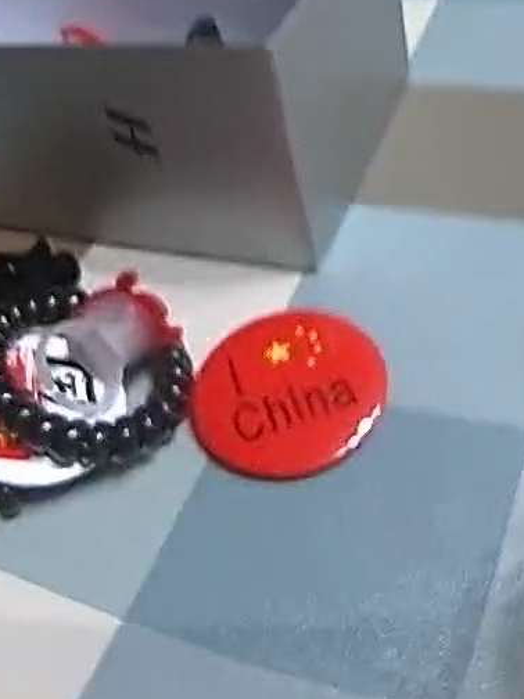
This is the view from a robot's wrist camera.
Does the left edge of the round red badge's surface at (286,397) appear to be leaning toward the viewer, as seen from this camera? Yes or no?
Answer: no
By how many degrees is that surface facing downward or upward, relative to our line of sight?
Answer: 32 degrees up
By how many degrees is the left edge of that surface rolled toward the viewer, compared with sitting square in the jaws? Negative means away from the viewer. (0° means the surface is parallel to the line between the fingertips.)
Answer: -13
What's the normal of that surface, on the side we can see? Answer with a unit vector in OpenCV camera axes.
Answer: [-0.22, -0.57, -0.79]
